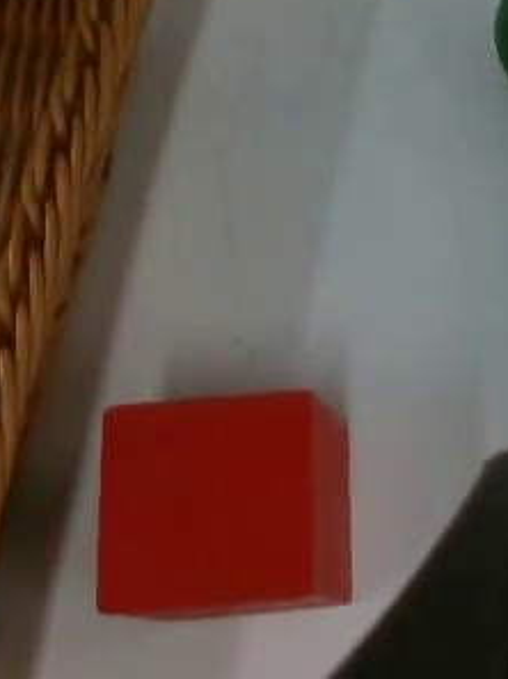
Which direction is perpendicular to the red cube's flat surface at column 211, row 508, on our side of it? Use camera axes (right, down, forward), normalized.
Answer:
x=-0.24, y=-0.23, z=-0.94
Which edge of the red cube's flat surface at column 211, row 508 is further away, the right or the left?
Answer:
left
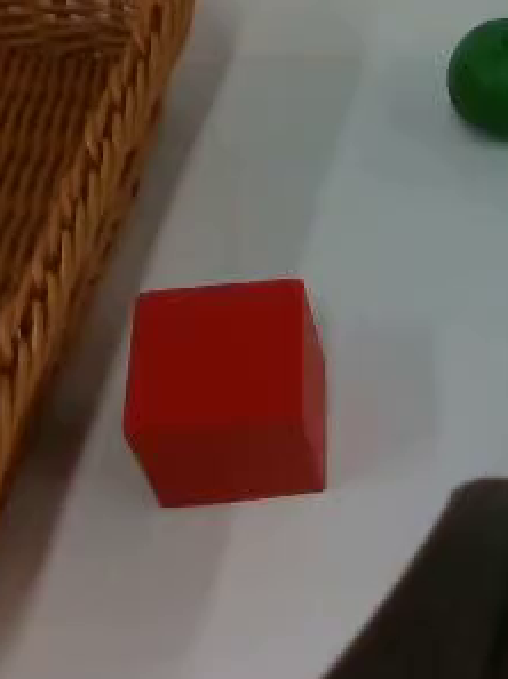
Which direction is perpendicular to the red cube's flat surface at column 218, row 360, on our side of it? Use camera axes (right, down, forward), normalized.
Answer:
x=-0.18, y=-0.54, z=-0.82
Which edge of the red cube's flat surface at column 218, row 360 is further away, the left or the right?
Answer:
left
